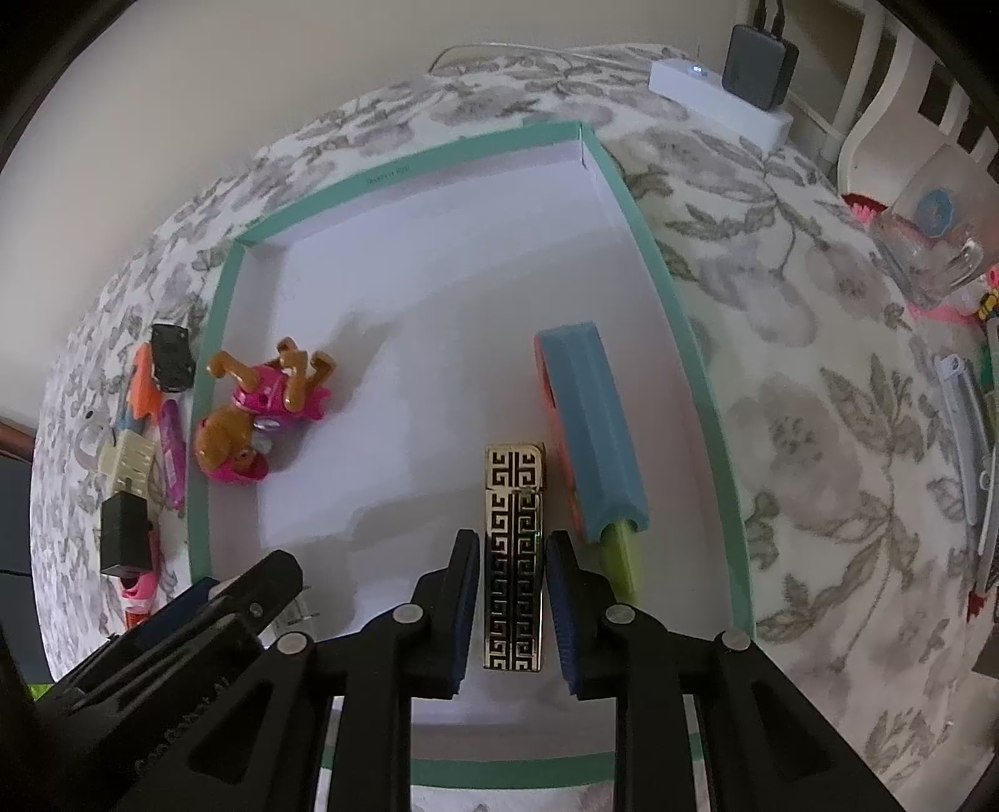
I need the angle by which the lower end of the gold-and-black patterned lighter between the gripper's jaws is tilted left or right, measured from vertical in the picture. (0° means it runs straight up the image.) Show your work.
Ends: lower (512, 672); upper (515, 443)
Result: 1 deg left
